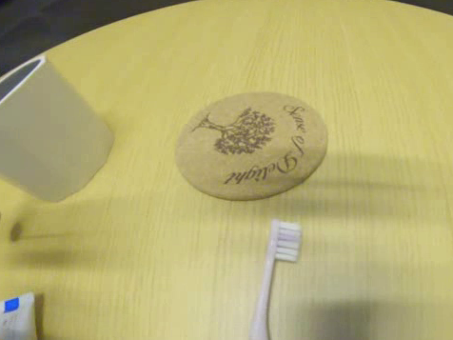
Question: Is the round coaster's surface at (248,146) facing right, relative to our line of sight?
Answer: no

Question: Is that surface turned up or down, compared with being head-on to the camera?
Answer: up

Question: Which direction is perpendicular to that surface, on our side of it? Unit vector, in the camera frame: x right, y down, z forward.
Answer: (-0.18, -0.56, -0.81)

